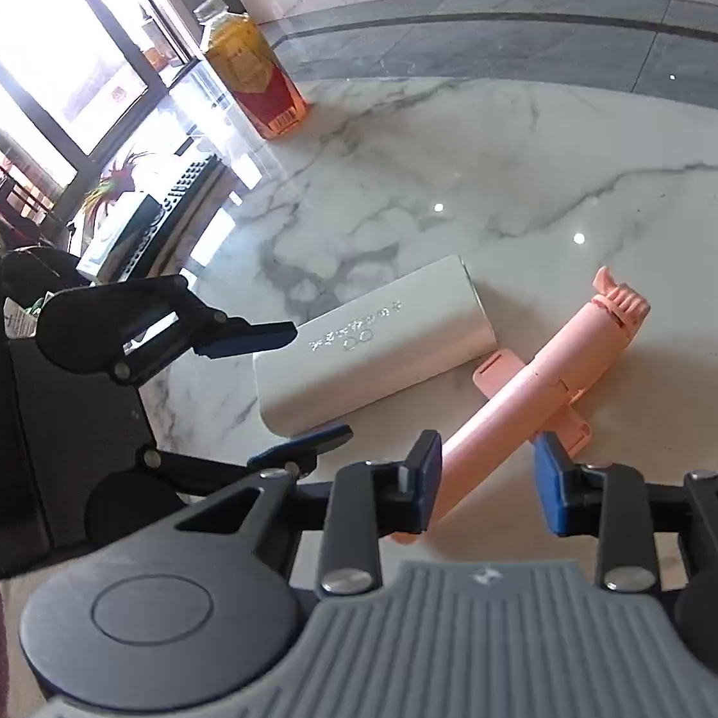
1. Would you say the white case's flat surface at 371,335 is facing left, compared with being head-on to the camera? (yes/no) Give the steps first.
Normal (right, down, forward): (-0.45, -0.39, -0.80)
Result: yes
